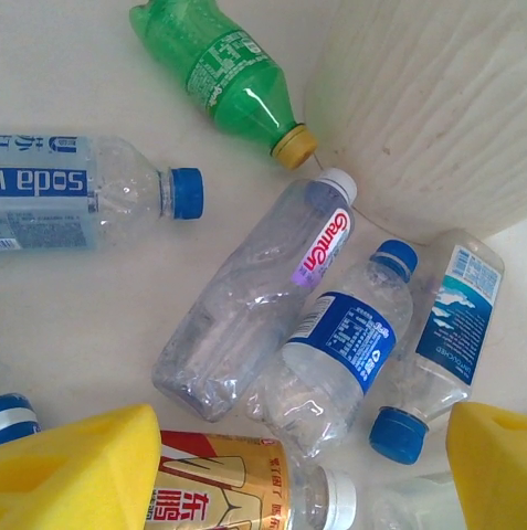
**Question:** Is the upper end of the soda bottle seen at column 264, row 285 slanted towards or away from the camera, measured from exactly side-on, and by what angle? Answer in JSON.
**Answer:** {"direction": "away", "degrees": 23}

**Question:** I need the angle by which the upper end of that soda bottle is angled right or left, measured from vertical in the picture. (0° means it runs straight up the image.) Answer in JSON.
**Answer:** {"direction": "right", "degrees": 34}

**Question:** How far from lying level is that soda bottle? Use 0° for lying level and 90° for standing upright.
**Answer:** 2 degrees

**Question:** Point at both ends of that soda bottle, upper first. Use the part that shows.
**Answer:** column 341, row 170 and column 183, row 406

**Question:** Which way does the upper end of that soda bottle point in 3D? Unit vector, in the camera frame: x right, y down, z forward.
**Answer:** x=0.52, y=-0.76, z=0.39

